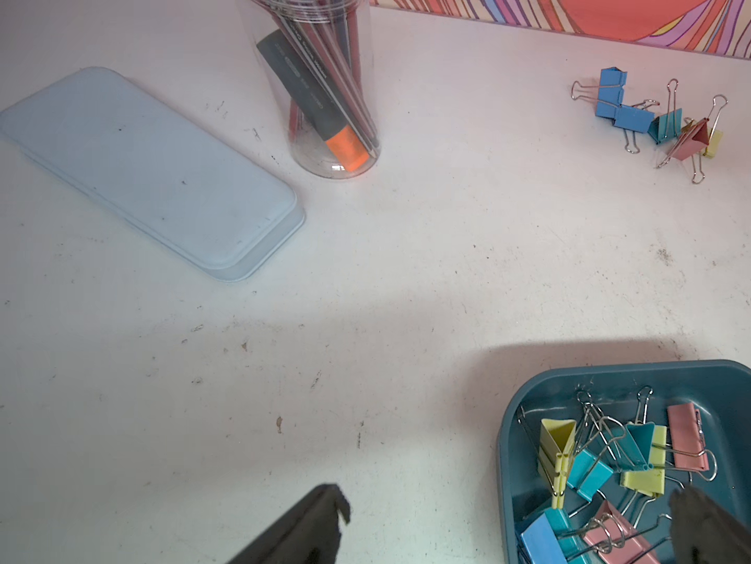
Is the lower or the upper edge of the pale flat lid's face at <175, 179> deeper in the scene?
Upper
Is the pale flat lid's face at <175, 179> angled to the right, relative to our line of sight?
No
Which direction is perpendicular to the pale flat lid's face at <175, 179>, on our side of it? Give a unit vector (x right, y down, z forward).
x=-0.08, y=-0.43, z=-0.90
